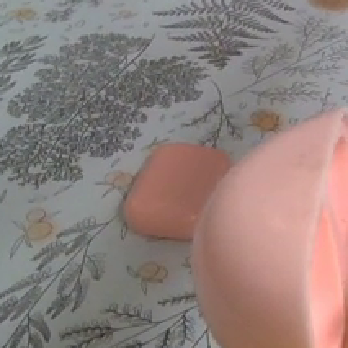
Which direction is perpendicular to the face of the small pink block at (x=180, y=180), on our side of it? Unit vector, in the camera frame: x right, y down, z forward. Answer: (-0.08, -0.70, -0.70)
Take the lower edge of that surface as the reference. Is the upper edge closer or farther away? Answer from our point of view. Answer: farther away
